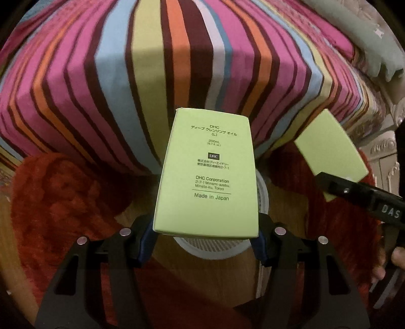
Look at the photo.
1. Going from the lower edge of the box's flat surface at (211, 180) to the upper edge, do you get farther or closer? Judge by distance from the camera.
Farther.
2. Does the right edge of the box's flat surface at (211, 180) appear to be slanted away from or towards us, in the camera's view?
Away.
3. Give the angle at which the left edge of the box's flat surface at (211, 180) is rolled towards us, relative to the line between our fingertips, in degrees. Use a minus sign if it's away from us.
9
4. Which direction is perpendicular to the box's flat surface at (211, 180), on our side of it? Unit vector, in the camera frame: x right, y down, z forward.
[0.17, -0.45, -0.87]
